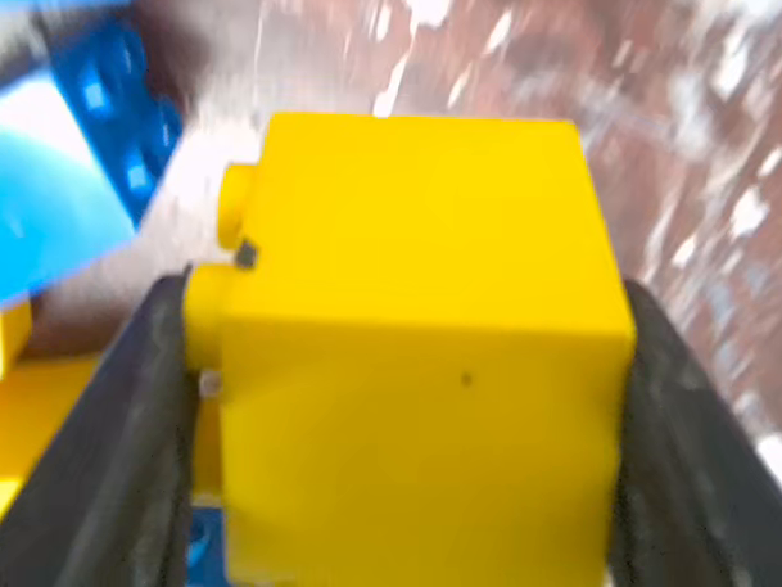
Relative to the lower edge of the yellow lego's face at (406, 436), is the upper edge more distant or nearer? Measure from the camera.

nearer

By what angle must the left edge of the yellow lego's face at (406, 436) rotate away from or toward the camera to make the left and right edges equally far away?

turn it 1 degree toward the camera

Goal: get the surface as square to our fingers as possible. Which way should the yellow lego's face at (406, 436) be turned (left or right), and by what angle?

turn it 2 degrees right

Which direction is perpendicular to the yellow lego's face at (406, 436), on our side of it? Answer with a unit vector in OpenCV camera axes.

x=-0.02, y=0.64, z=-0.77

